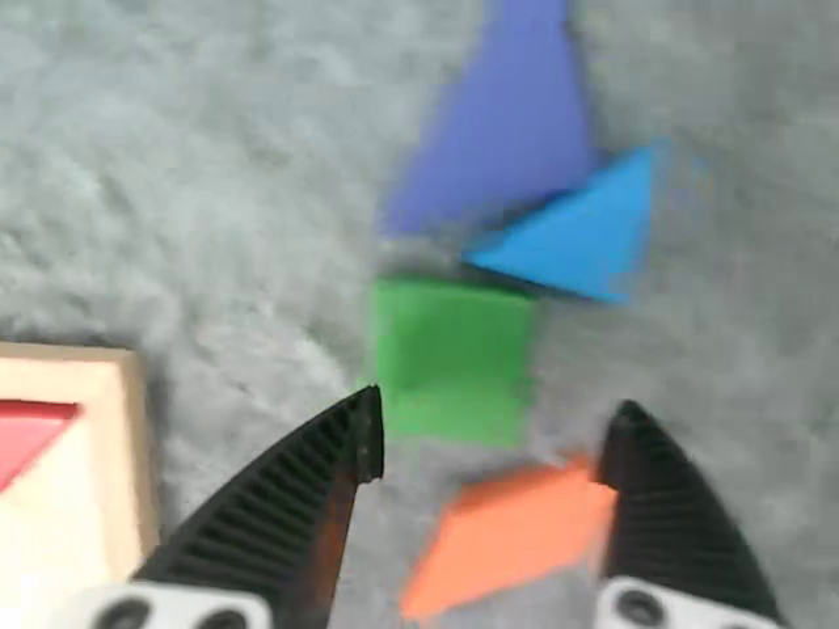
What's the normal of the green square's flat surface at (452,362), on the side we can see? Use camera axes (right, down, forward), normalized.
[-0.02, 0.27, -0.96]
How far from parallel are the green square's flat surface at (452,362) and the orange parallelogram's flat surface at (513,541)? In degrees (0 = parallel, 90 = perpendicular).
6 deg
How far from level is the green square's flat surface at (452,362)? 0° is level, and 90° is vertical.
2 deg
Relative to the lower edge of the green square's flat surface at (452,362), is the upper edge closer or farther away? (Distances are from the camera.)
closer
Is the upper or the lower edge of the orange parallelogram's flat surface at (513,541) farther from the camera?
lower
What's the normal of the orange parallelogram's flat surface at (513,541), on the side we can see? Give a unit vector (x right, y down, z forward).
[0.05, 0.34, -0.94]
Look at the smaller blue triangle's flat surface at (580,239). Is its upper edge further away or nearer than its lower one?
nearer
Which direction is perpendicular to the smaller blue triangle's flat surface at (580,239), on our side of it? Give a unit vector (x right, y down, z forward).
[-0.01, 0.26, -0.97]
